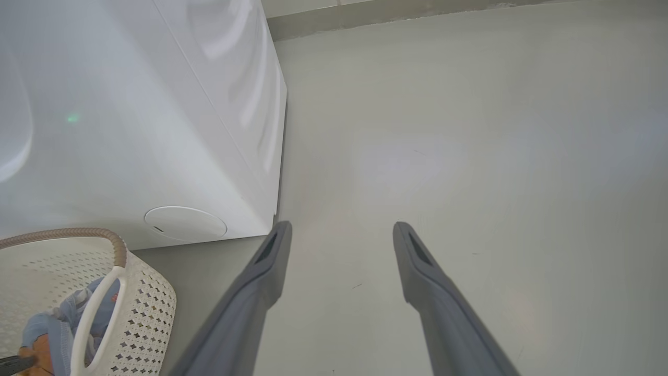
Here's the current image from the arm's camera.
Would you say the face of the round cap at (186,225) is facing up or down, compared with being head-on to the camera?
Down.
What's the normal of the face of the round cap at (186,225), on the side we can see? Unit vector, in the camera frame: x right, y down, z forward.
x=0.06, y=0.81, z=-0.59
